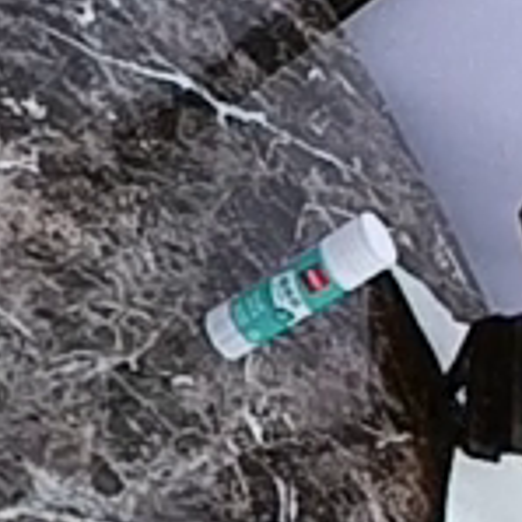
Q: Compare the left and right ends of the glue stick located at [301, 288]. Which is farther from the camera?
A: The left end.
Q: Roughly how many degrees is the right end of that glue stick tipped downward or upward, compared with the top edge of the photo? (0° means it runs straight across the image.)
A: Upward by 33 deg.
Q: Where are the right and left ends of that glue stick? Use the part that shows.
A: [388, 232] and [213, 343]
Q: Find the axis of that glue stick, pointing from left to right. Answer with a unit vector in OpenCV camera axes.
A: (0.76, -0.50, -0.43)
